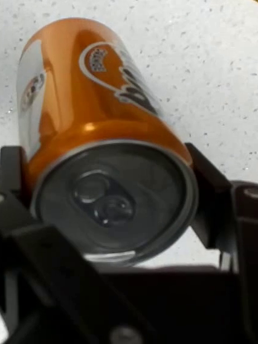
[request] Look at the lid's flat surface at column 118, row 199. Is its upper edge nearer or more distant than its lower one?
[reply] Nearer
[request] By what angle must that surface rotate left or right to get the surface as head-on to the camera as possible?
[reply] Turn it left by 14°
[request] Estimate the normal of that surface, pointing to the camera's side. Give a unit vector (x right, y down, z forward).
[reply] x=0.23, y=0.48, z=-0.85
